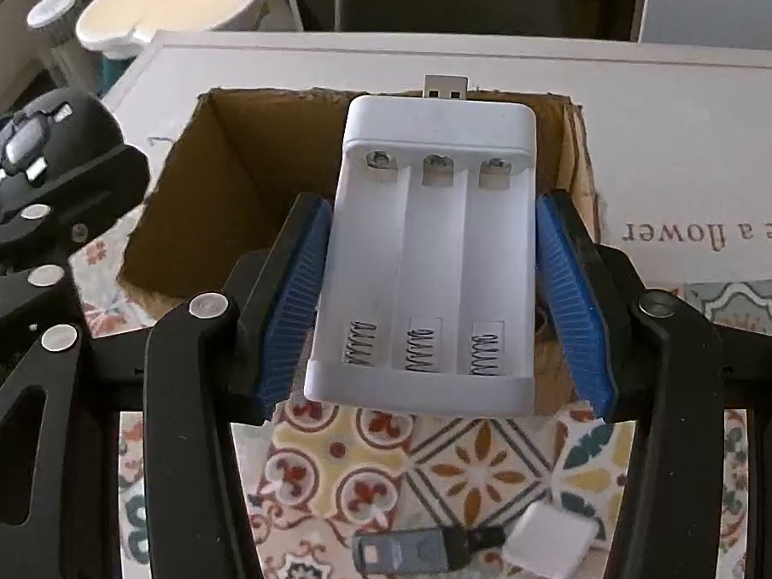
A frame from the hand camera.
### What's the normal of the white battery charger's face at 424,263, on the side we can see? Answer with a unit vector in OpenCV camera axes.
[-0.05, -0.26, -0.96]

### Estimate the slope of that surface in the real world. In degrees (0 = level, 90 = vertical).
14°

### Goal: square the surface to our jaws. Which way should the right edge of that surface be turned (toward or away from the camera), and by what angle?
turn it 2° toward the camera

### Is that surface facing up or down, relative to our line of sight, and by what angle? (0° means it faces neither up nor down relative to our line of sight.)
18° up

